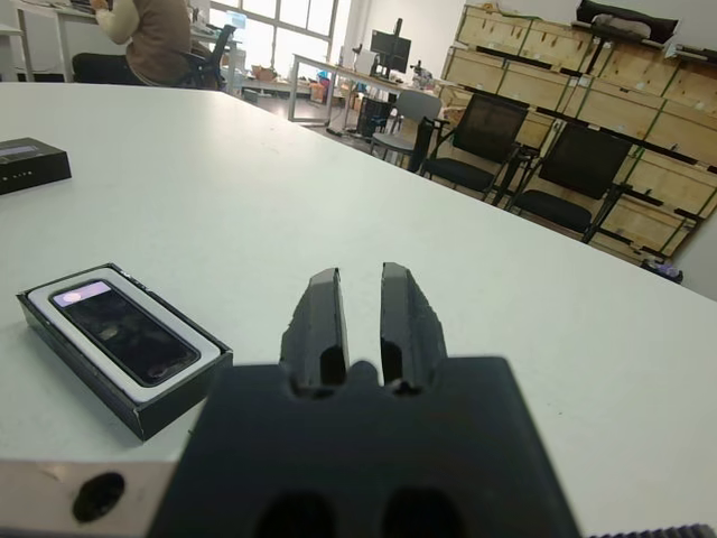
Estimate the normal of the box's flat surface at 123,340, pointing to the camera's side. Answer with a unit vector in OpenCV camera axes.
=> (0.23, -0.83, -0.51)
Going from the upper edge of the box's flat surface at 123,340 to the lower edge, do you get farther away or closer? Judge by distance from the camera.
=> closer
